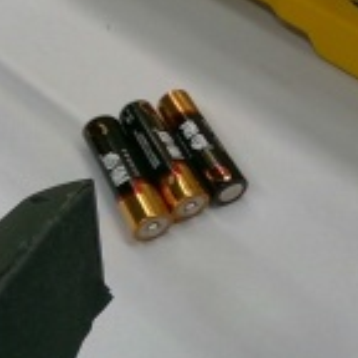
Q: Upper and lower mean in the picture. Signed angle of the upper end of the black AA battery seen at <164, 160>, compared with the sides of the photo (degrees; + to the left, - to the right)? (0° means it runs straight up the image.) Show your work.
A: Ends: upper <131, 103>; lower <195, 215>
Result: 30
